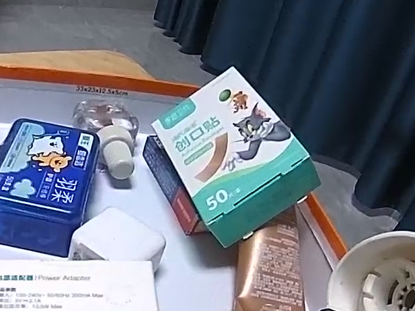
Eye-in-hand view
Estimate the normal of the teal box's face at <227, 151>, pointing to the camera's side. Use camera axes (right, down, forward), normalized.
x=-0.41, y=-0.56, z=-0.72
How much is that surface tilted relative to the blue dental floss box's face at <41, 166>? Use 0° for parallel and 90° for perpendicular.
46°
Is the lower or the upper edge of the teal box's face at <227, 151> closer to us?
the lower edge
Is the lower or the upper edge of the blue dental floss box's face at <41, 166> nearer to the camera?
the lower edge
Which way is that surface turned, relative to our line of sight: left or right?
right
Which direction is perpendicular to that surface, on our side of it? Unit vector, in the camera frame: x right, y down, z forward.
x=0.29, y=-0.81, z=-0.50
